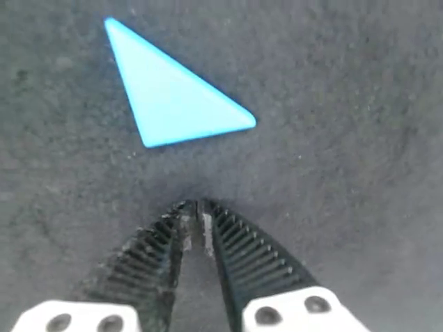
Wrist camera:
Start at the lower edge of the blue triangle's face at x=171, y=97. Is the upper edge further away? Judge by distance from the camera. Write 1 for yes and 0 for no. 0
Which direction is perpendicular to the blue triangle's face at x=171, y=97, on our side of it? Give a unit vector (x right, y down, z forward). [0.14, 0.39, -0.91]
